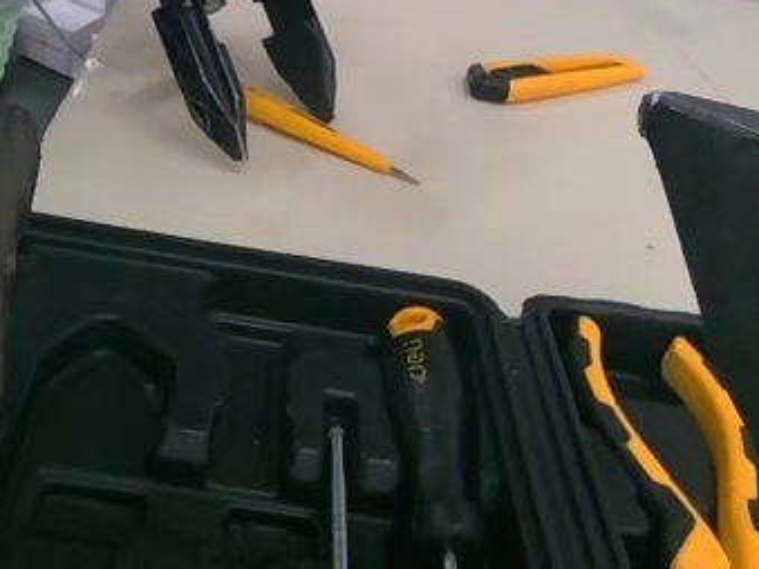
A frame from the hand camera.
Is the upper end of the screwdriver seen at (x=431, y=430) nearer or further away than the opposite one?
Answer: Further away.
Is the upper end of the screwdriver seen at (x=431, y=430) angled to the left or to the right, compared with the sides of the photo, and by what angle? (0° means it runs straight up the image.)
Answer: To the left by 8°.
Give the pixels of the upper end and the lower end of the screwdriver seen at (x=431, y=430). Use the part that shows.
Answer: (x=414, y=307) and (x=451, y=568)
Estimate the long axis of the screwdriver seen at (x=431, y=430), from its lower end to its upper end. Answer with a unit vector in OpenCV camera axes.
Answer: [-0.06, -0.68, 0.73]
